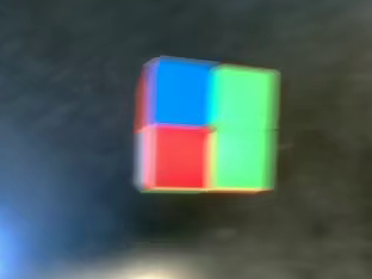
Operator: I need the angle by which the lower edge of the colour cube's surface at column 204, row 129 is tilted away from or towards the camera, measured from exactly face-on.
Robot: 6 deg towards the camera
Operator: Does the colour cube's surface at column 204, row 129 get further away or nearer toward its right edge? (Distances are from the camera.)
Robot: Further away
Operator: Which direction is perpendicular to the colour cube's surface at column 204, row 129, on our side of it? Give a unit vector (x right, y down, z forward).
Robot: (0.16, -0.08, -0.98)
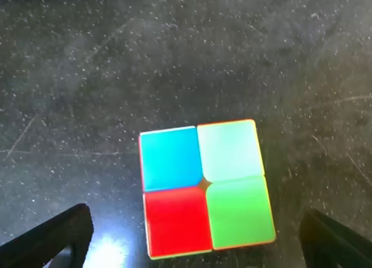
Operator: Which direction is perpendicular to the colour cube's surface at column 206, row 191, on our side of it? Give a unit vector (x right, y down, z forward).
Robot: (-0.05, -0.23, -0.97)
